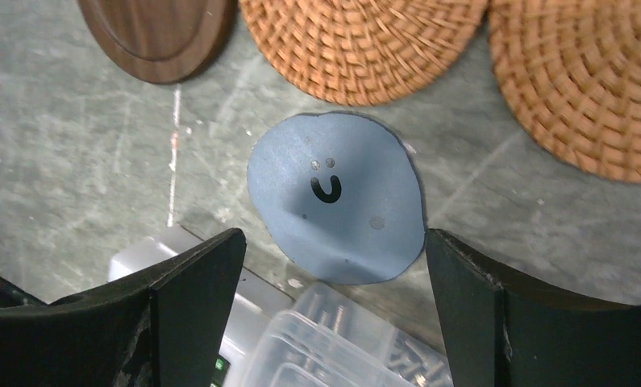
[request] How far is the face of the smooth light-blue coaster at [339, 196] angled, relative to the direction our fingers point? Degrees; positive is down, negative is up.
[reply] -30
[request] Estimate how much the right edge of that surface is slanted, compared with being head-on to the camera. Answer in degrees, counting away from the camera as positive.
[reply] -22
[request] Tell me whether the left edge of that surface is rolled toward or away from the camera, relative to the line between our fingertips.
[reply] away from the camera
